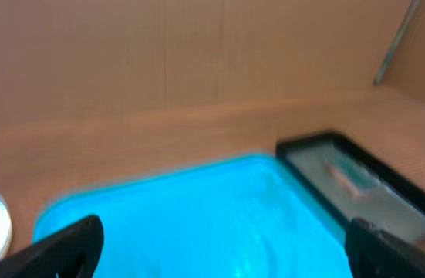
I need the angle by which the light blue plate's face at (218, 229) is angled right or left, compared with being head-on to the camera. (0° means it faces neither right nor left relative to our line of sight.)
7° right.
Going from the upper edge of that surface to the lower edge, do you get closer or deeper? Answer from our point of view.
Closer.
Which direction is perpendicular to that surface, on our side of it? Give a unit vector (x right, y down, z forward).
(0.09, -0.79, -0.61)
